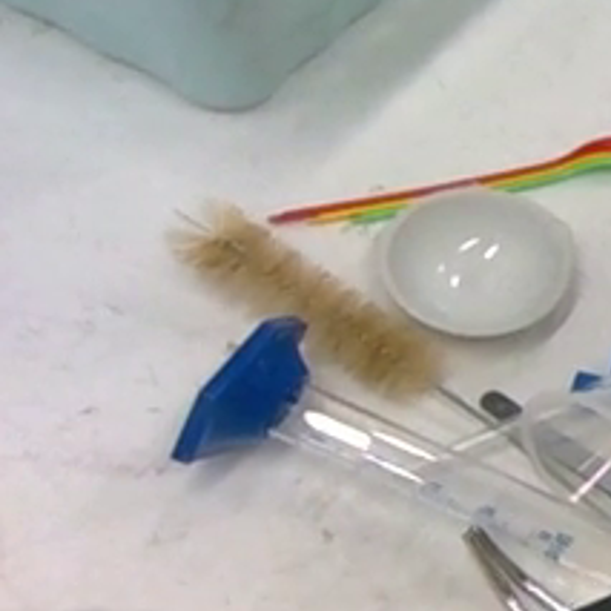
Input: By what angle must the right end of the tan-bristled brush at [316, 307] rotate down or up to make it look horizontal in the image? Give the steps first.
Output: Ends: right [432, 387]; left [188, 220]
Result: turn it 34 degrees up
